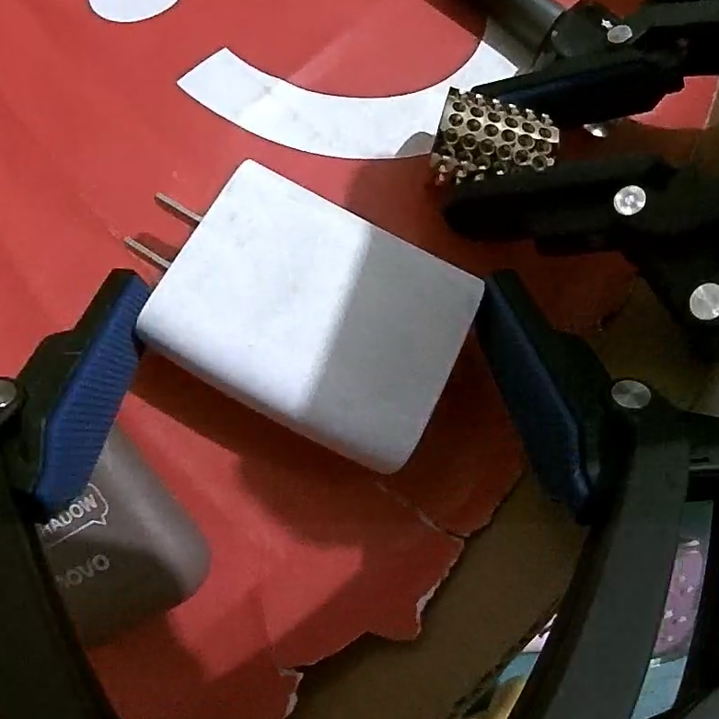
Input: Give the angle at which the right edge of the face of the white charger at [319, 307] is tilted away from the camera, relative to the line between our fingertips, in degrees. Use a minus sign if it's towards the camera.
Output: 4
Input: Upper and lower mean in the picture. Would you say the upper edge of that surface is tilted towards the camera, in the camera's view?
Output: no
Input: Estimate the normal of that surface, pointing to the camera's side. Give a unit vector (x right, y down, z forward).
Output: [0.17, -0.18, -0.97]
